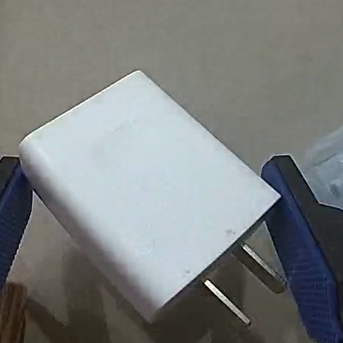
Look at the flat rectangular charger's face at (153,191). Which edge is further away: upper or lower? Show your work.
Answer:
Normal (right, down, forward): [0.18, -0.52, -0.83]
Result: the upper edge
